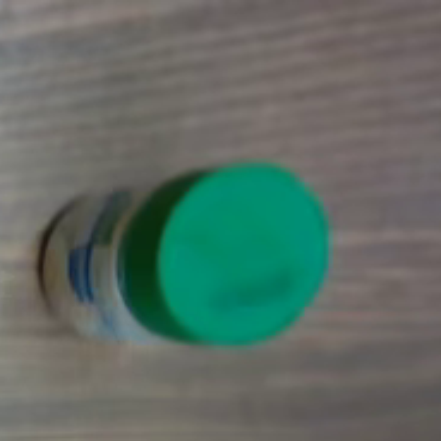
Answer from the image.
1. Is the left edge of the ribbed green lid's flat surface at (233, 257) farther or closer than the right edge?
closer
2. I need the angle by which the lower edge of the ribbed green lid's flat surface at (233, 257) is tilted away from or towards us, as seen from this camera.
0°
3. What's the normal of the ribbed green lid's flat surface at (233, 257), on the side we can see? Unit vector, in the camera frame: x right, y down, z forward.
(0.62, -0.04, -0.78)
